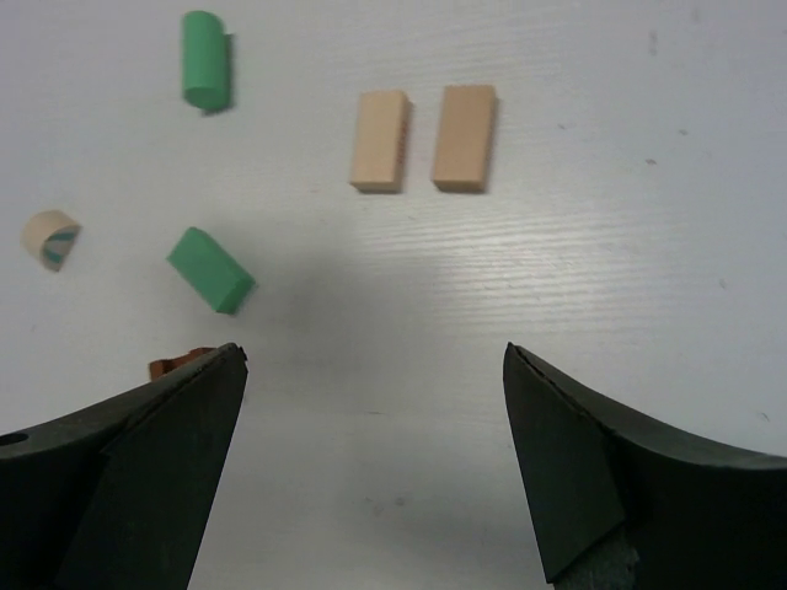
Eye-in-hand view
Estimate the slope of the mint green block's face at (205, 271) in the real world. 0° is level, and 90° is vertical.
1 degree

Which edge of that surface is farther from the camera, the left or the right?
left

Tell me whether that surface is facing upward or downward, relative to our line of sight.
up

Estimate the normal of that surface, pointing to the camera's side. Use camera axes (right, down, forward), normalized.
[-0.29, -0.14, -0.95]

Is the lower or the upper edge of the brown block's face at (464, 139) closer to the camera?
lower

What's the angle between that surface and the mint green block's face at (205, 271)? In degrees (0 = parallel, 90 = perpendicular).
2 degrees

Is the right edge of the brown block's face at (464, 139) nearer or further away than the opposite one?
nearer

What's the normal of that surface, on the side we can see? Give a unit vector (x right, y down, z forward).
[-0.33, -0.13, -0.94]

